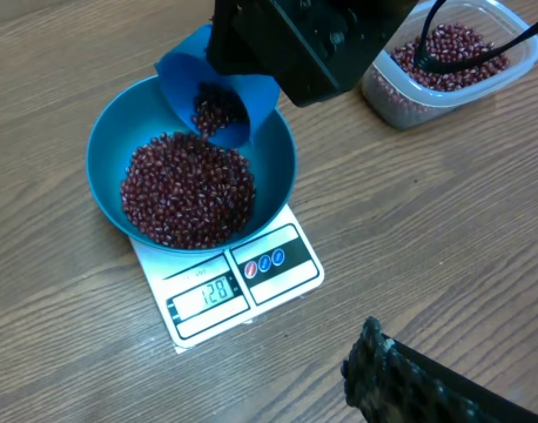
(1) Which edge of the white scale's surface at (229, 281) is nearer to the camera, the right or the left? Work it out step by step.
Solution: Normal (right, down, forward): (0.24, -0.31, -0.92)
Result: Left.
